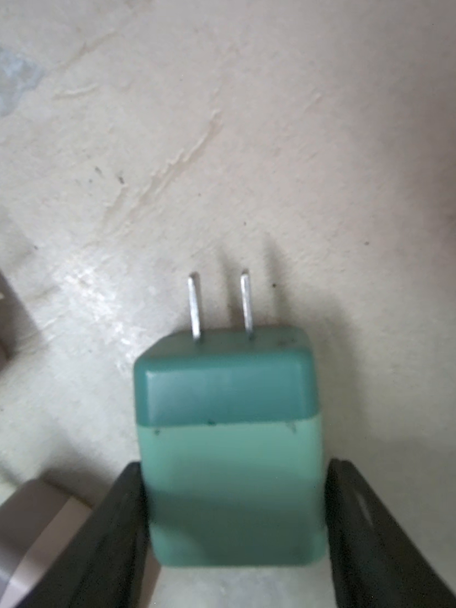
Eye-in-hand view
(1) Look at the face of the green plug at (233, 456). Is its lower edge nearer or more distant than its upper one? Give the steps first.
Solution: Normal (right, down, forward): x=-0.11, y=0.16, z=-0.98
Result: more distant
